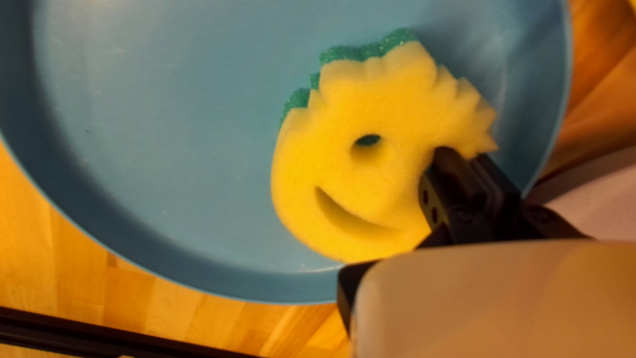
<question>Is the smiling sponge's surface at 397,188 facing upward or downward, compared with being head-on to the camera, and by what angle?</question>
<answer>down by 31 deg</answer>
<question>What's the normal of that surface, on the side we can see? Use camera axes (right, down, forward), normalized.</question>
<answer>x=-0.01, y=0.49, z=-0.87</answer>
